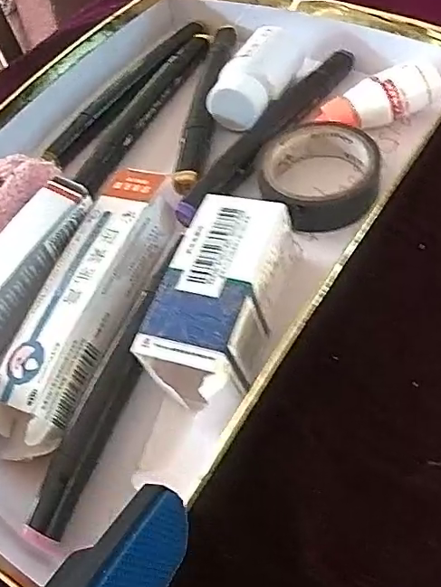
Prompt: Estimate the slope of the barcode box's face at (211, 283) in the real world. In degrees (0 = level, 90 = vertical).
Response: 3°

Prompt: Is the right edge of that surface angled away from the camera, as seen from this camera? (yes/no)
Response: no

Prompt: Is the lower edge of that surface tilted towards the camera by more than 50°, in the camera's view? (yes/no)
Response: no

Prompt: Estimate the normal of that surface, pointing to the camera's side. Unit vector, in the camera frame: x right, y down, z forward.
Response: (-0.26, -0.54, -0.80)

